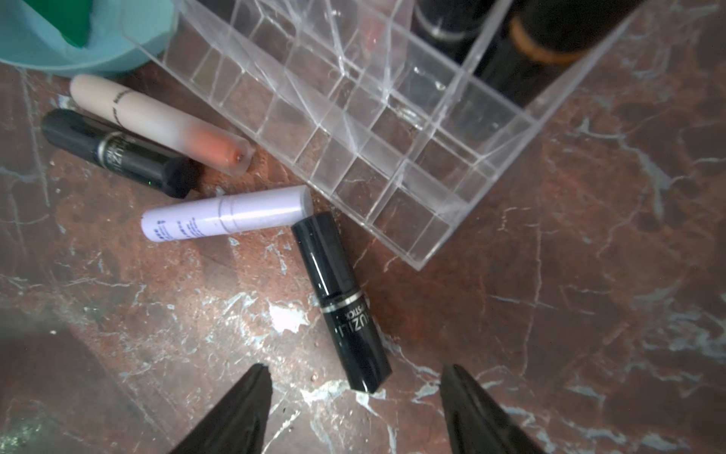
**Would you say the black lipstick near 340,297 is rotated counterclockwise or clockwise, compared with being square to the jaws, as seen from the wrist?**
Counterclockwise.

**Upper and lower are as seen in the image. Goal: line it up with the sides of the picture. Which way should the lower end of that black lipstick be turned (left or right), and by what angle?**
Turn it left by 21 deg.

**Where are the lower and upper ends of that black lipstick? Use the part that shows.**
377,391 and 309,215

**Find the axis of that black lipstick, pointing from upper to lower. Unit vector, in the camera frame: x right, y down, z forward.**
x=0.39, y=0.92, z=-0.02

